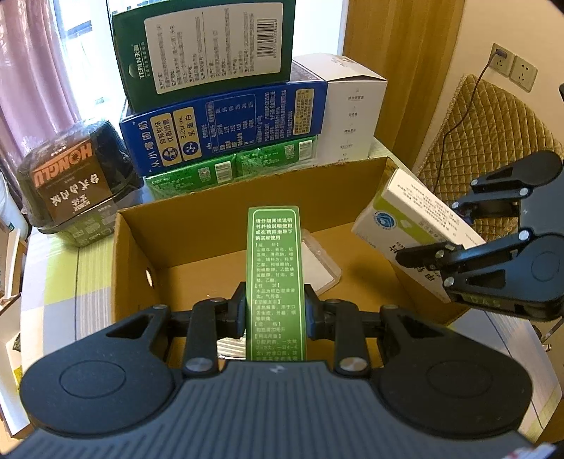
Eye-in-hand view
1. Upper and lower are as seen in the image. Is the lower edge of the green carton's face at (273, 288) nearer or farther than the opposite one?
nearer
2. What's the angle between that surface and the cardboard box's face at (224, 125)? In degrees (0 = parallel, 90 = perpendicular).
79°
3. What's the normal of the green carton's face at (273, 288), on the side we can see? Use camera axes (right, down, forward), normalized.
(0.02, -0.44, -0.90)
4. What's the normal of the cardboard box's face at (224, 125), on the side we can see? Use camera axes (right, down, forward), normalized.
(0.40, 0.73, -0.55)
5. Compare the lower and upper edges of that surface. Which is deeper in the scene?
lower
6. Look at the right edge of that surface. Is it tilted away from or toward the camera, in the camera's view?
away
